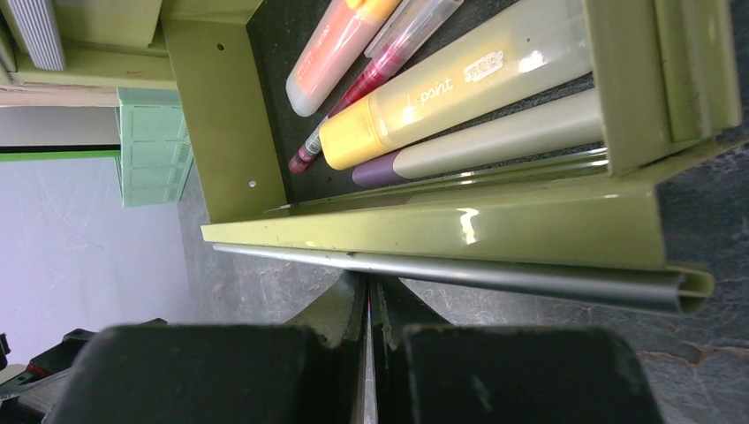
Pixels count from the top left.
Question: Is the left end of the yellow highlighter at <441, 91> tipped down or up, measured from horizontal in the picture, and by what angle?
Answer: down by 26°

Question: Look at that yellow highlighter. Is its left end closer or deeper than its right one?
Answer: deeper

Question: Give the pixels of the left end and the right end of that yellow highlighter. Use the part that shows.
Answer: <321, 150> and <586, 19>

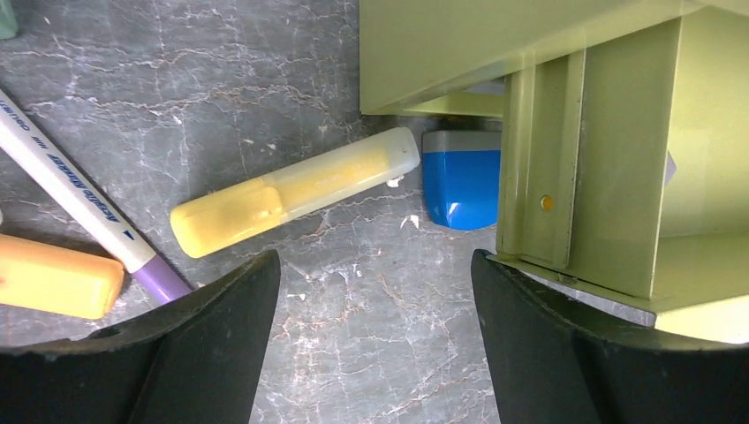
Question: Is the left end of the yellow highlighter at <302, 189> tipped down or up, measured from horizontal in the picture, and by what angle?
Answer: down by 22°

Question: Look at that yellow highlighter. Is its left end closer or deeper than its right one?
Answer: closer

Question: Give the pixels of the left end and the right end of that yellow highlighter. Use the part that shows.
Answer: <177, 239> and <416, 143>

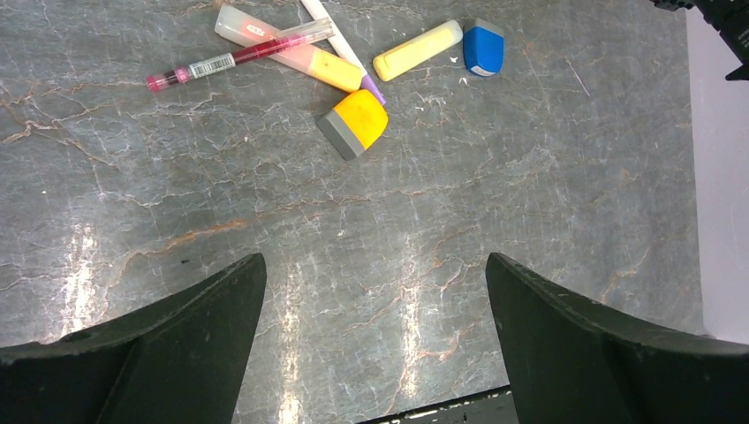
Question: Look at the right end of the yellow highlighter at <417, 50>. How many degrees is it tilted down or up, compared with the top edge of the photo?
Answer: up by 28°

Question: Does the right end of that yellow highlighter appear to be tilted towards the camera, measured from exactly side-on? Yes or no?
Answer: no

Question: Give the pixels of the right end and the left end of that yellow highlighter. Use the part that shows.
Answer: <461, 27> and <376, 72>

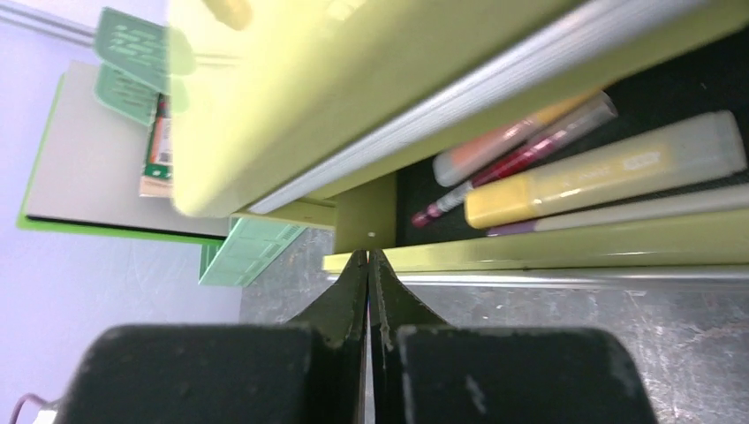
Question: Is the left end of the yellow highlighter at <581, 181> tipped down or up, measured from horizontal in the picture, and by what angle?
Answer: down by 15°

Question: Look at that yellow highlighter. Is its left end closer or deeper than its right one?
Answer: deeper

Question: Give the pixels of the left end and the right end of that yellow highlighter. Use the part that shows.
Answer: <464, 213> and <741, 138>

